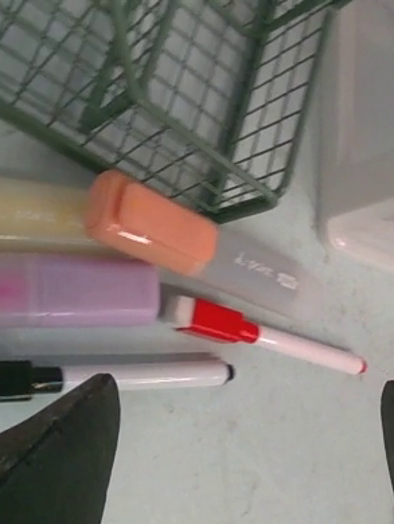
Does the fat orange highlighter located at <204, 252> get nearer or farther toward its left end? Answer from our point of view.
nearer
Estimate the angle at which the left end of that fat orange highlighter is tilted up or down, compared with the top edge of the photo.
23 degrees up
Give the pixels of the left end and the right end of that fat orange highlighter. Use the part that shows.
<85, 200> and <316, 300>
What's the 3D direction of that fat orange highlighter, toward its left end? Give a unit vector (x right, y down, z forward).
[-0.69, -0.28, -0.67]
